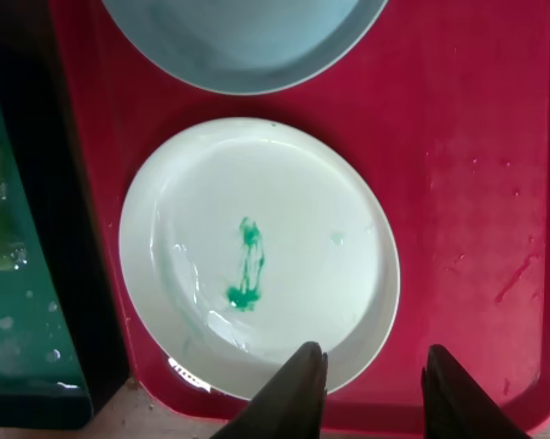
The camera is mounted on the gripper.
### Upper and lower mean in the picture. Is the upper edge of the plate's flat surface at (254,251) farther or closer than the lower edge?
Closer

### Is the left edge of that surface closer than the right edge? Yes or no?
No

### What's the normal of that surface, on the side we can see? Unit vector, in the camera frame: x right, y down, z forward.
(-0.39, 0.23, -0.89)

